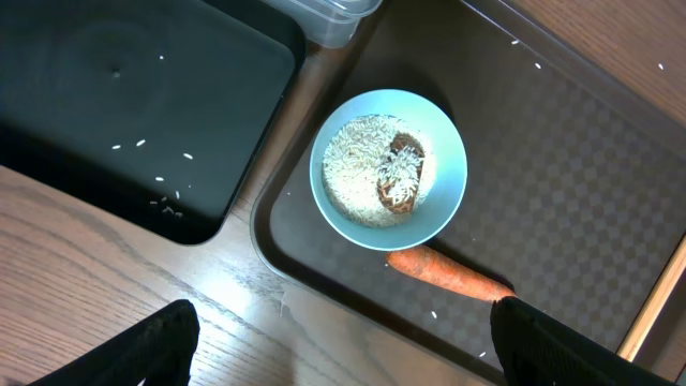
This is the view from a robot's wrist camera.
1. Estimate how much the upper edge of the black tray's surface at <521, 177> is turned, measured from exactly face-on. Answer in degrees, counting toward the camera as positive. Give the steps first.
Normal (right, down, forward): (0.11, 0.05, -0.99)
Result: 1
